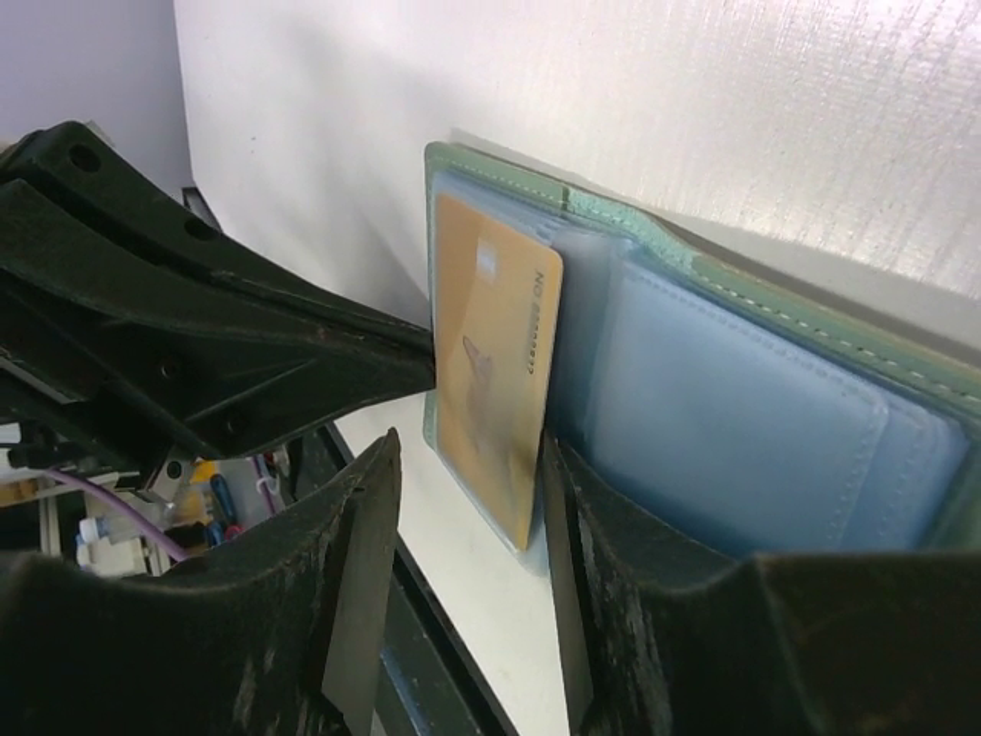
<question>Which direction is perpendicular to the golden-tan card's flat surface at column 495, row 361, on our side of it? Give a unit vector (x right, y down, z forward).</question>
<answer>(-0.84, 0.23, -0.50)</answer>
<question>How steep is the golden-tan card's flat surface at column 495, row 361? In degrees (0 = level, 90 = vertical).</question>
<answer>3 degrees</answer>
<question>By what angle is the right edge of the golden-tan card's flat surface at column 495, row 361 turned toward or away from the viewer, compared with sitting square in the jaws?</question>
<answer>57 degrees toward</answer>
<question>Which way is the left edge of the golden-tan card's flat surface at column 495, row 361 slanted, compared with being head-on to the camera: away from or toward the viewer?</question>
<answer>away</answer>
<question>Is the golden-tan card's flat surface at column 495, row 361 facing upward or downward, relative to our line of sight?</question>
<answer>down</answer>
